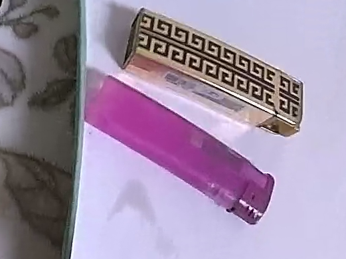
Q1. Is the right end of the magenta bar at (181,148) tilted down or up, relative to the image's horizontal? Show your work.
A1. Ends: right (267,207); left (90,93)
Result: down

